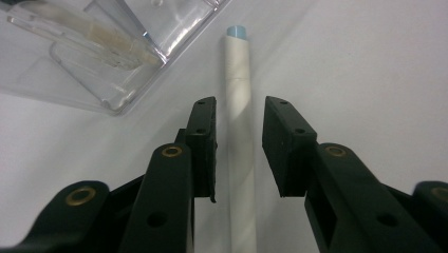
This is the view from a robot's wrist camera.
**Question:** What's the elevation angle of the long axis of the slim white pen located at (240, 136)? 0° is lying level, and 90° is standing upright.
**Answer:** 2°

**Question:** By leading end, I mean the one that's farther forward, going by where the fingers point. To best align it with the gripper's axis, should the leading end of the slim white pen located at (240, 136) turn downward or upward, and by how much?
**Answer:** Turn it downward by 71°

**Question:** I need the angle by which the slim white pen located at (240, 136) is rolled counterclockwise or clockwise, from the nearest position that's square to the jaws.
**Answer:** Counterclockwise by 2°

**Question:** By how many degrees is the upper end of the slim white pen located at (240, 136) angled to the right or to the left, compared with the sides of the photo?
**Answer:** To the left by 2°

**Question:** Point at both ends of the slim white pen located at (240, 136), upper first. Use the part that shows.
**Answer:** (236, 25) and (244, 252)

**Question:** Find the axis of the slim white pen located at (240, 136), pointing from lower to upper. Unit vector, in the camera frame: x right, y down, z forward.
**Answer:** x=-0.03, y=-1.00, z=0.03

